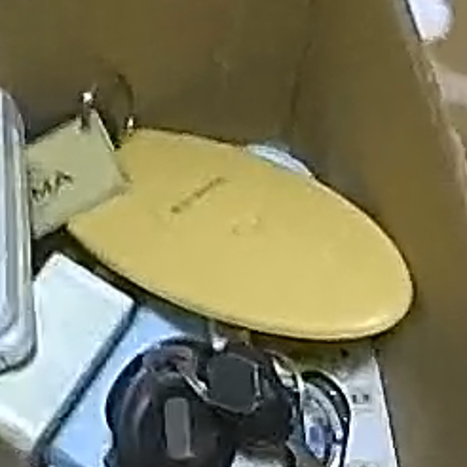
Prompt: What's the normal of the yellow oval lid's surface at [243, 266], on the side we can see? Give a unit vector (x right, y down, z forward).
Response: [-0.28, -0.76, -0.58]

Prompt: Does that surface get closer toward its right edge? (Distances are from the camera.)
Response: yes

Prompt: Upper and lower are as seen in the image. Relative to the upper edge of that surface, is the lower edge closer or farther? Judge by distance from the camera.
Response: closer

